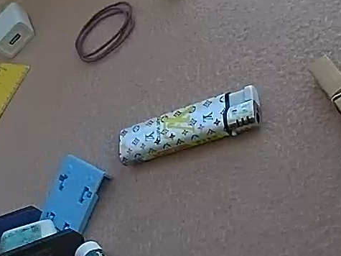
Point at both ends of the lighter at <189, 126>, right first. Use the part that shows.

<261, 103> and <117, 151>

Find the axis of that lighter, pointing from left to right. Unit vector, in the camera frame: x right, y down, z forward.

(0.86, -0.29, -0.42)

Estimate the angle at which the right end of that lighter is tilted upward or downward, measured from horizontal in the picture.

19 degrees upward

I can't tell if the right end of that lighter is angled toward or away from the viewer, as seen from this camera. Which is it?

toward the viewer

